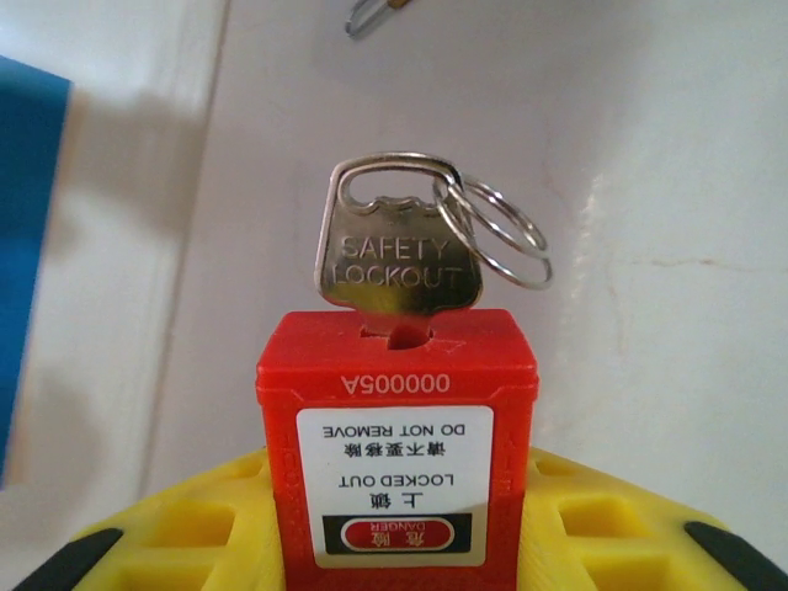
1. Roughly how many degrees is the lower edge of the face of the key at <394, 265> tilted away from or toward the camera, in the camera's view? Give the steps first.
Normal (right, down, forward): x=-0.12, y=-0.04, z=-0.99
Result: 6° toward.
